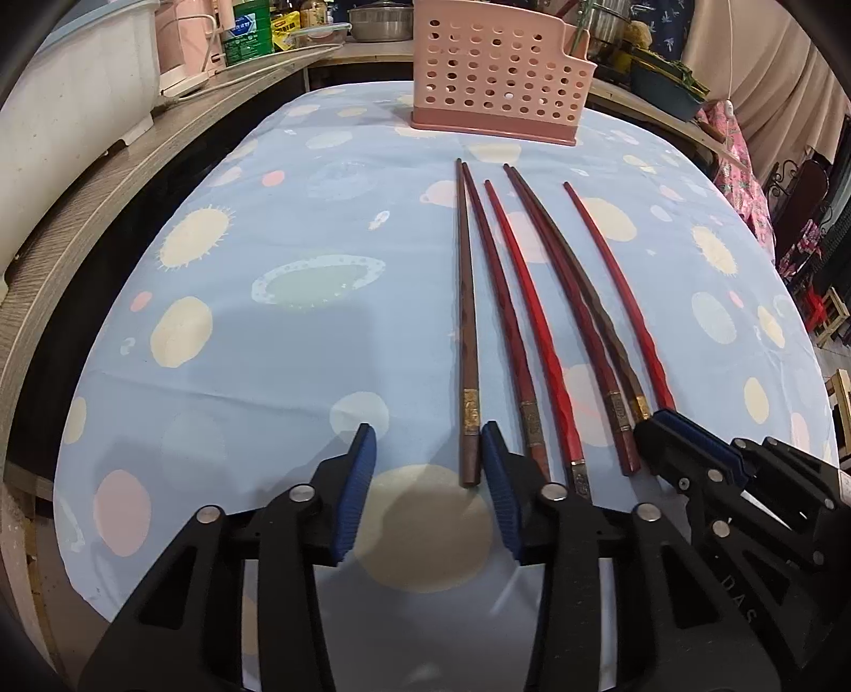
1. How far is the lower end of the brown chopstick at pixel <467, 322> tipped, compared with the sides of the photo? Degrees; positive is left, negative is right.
-2
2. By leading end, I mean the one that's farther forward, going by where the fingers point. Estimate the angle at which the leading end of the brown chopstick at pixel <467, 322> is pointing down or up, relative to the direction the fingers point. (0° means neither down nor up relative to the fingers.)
up by 44 degrees
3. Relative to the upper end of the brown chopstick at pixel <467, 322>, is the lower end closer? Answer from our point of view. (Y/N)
Y
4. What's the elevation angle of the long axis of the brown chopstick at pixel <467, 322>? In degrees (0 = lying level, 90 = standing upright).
0 degrees
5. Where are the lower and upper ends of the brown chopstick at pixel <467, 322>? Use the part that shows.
<469, 486> and <458, 158>
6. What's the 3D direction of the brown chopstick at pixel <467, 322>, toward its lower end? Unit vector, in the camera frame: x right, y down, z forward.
[-0.04, 0.86, -0.51]
